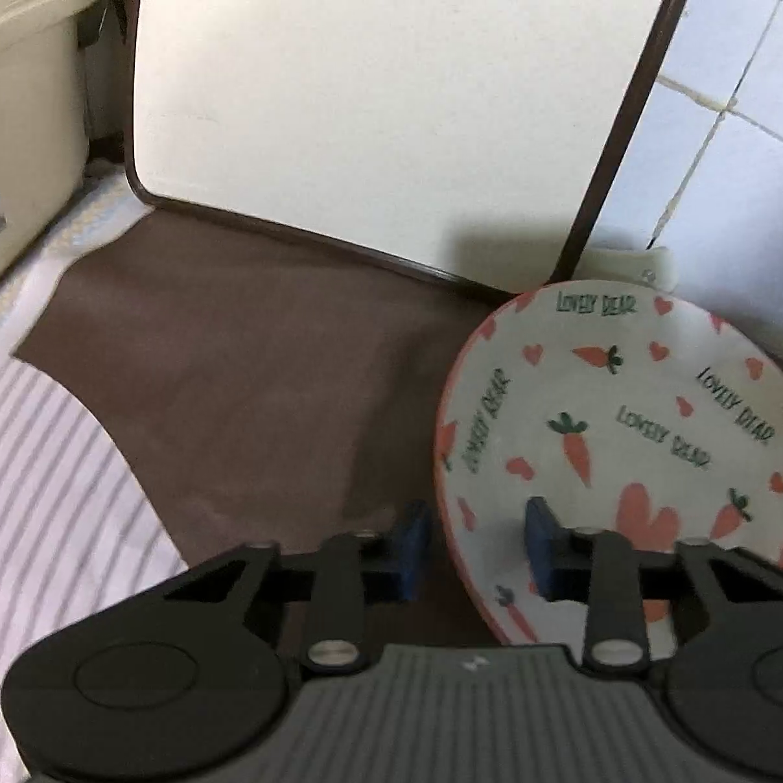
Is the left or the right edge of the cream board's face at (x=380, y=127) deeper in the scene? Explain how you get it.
Normal (right, down, forward): (-0.32, 0.64, -0.70)
Result: The left edge
